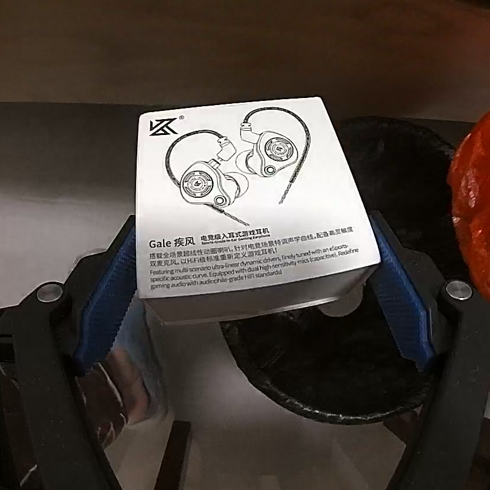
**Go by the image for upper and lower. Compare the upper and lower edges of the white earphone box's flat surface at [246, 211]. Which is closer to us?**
Lower

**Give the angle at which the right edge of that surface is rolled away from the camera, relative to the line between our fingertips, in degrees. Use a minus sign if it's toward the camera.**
1

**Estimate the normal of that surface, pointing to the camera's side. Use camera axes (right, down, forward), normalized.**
x=0.01, y=-0.39, z=-0.92

